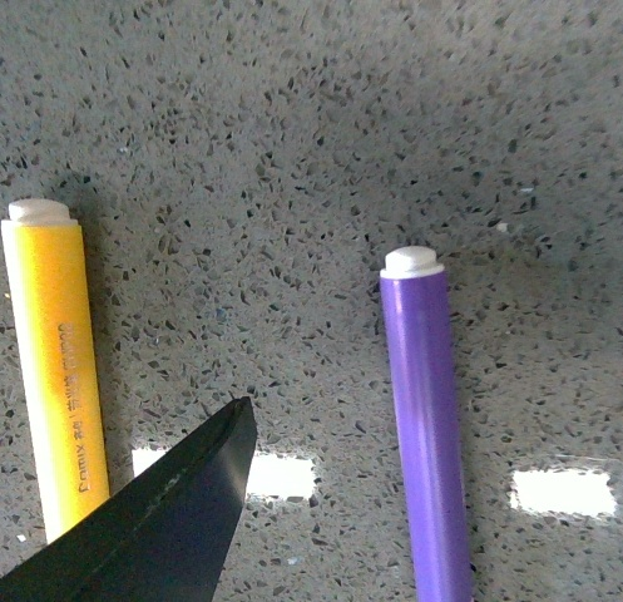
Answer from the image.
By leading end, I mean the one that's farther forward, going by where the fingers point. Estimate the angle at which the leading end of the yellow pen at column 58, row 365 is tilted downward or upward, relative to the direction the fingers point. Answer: up by 71 degrees
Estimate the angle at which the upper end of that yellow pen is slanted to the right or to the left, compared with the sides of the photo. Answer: left by 6 degrees
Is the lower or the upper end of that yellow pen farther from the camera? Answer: lower
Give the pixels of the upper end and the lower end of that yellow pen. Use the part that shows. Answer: column 40, row 199 and column 77, row 533
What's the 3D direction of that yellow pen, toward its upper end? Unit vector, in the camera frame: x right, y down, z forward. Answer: (-0.01, -0.98, -0.18)
